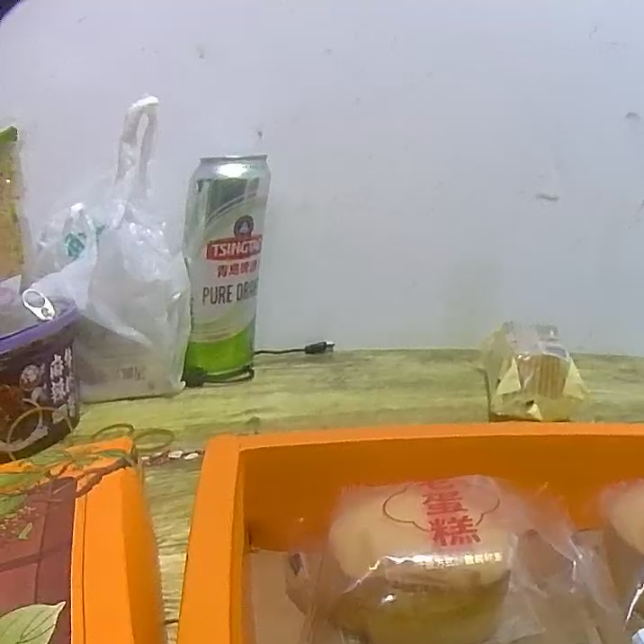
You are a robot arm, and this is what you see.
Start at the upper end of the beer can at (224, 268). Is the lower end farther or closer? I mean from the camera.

farther

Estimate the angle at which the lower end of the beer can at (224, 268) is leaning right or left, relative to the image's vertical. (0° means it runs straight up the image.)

left by 2°

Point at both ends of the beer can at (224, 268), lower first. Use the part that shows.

(224, 382) and (233, 154)

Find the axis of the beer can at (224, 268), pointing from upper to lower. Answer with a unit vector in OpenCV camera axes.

(0.01, 0.97, 0.23)

